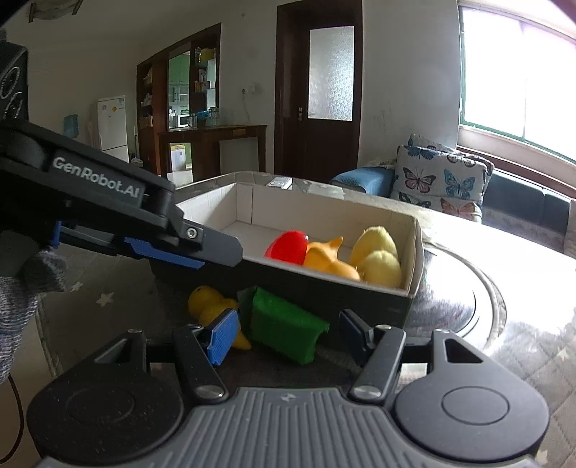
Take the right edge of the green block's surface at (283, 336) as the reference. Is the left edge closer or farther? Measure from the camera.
Farther

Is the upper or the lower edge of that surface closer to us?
The upper edge

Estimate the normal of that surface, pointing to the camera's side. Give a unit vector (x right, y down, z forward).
(-0.41, 0.26, -0.87)

